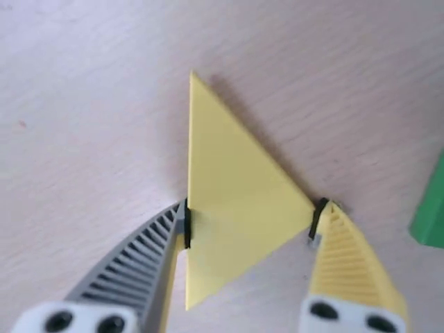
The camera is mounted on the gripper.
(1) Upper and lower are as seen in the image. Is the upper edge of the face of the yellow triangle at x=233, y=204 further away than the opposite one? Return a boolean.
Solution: false
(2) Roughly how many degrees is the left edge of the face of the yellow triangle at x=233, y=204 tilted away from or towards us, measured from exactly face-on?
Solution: 3 degrees towards
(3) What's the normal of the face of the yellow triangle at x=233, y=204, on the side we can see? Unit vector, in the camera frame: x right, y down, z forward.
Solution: [0.01, 0.37, -0.93]
